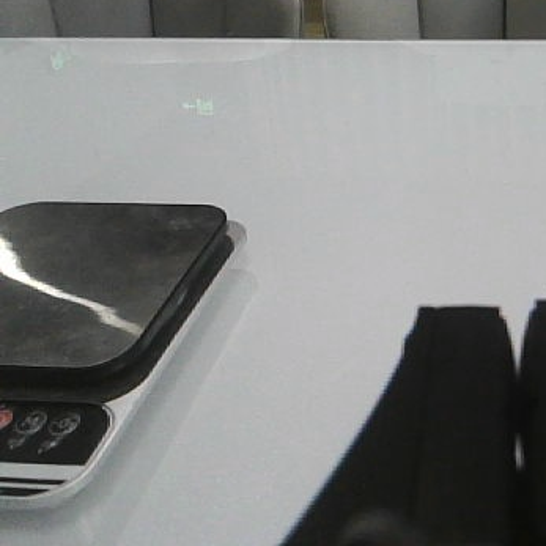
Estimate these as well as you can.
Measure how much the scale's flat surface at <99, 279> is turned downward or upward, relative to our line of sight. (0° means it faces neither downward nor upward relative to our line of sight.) Up by 59°.
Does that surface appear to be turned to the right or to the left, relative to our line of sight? Left.
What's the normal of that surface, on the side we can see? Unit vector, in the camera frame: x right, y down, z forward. [-0.14, -0.83, -0.54]
